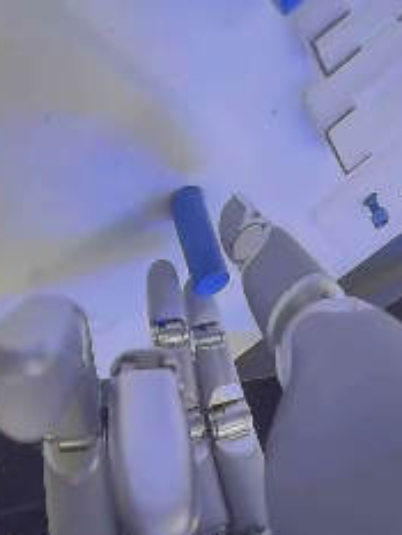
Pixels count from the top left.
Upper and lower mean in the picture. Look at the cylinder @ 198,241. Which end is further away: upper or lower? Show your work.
Ends: upper 182,188; lower 214,293
Axis, lower to upper (right, down, forward): (-0.31, -0.80, 0.51)
Result: the upper end
